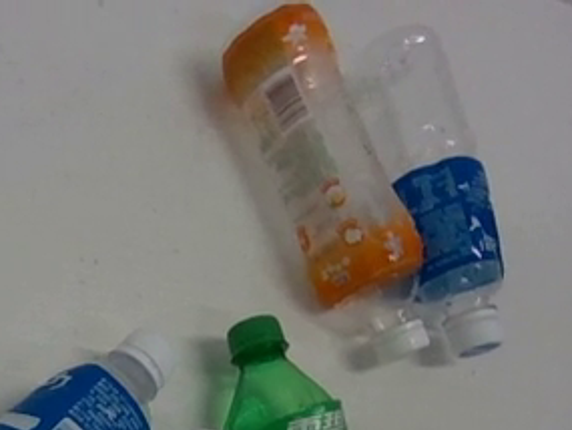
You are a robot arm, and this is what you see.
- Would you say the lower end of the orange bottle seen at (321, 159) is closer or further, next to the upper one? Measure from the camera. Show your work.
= Ends: lower (372, 292); upper (264, 15)
Axis, upper to lower (right, down, forward): x=0.37, y=0.88, z=-0.30
Result: closer
